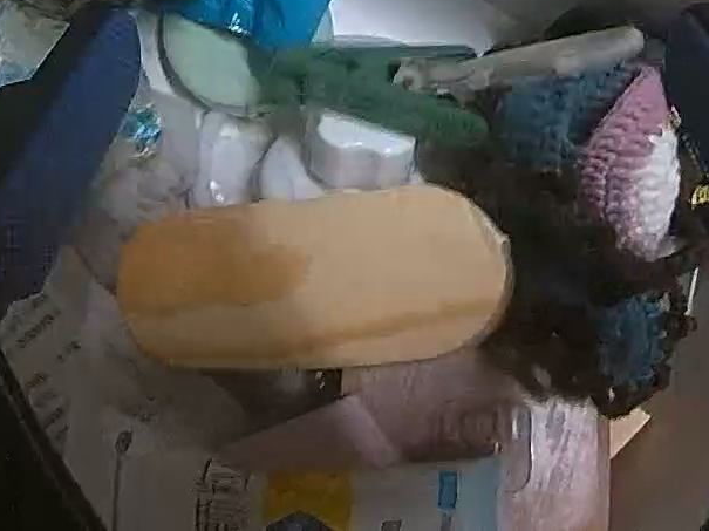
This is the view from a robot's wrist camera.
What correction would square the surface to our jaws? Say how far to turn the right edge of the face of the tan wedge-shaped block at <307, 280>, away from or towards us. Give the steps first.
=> Normal (right, down, forward): (-0.28, -0.04, -0.96)
Line between the fingertips: (1.00, 0.02, -0.06)
Result: Turn it 13 degrees away from us
